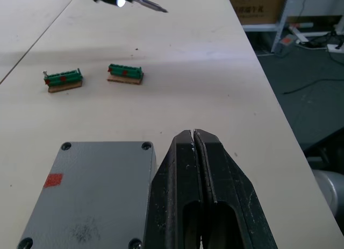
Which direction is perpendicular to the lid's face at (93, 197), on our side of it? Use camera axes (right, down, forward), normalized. (-0.04, -0.66, -0.75)
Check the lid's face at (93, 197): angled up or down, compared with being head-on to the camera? up
